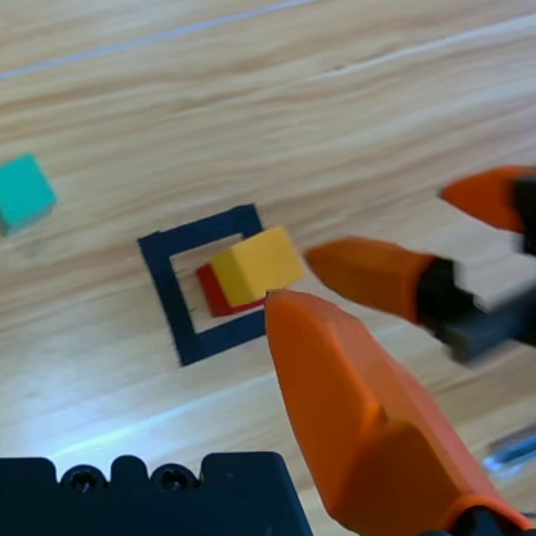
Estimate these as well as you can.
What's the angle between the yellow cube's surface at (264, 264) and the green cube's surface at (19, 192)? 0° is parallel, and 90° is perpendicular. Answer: 1 degree
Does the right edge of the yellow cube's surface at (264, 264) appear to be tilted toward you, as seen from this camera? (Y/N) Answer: N
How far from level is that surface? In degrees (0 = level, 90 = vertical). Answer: 1 degree
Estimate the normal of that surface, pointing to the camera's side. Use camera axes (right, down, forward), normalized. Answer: [0.44, -0.14, -0.89]
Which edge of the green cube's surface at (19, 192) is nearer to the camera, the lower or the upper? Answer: the lower edge
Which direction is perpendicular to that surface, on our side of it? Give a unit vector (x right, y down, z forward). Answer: [0.45, -0.15, -0.88]
